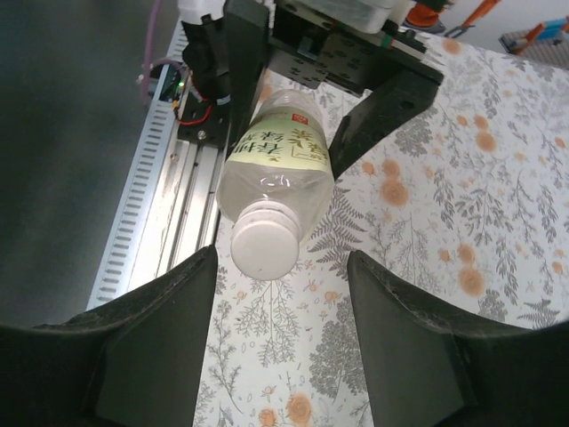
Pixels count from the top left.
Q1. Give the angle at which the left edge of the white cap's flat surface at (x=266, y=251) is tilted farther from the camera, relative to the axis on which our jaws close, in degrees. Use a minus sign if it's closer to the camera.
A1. -3

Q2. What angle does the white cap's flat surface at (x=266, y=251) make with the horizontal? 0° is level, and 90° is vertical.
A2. 40°

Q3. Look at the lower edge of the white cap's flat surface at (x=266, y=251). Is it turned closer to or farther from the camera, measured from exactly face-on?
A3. farther

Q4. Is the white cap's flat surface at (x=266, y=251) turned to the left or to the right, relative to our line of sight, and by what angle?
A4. 0°

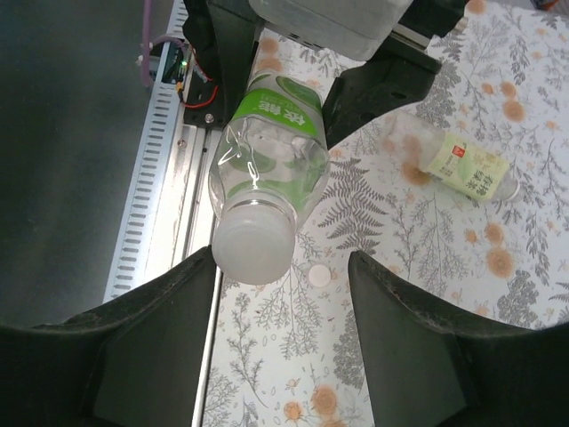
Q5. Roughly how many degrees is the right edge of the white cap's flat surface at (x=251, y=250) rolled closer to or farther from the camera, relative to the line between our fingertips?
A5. 1° farther

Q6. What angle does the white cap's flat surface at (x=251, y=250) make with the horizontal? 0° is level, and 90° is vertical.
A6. 43°

